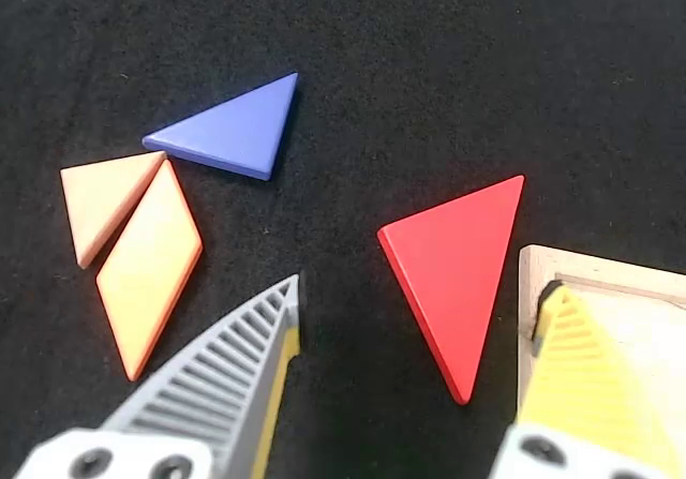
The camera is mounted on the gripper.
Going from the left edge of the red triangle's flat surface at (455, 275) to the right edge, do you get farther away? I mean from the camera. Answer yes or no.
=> Yes.
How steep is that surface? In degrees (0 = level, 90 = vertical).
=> 2 degrees.
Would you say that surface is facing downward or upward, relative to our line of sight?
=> Up.
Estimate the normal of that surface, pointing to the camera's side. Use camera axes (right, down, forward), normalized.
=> [0.18, -0.30, -0.94]
